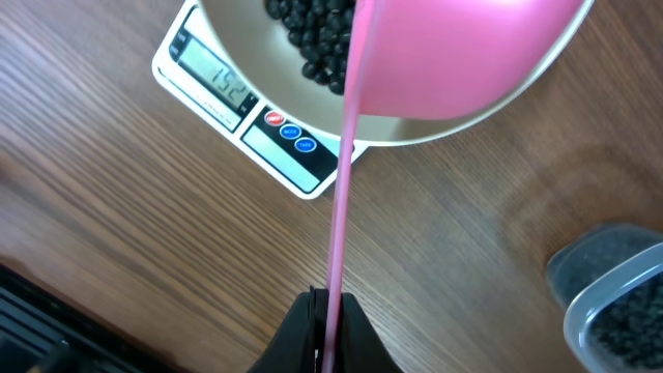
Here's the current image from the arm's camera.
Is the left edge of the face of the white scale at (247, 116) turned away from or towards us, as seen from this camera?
away

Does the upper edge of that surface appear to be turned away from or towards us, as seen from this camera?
towards

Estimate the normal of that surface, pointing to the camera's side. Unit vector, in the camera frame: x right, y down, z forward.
(-0.10, 0.43, -0.90)

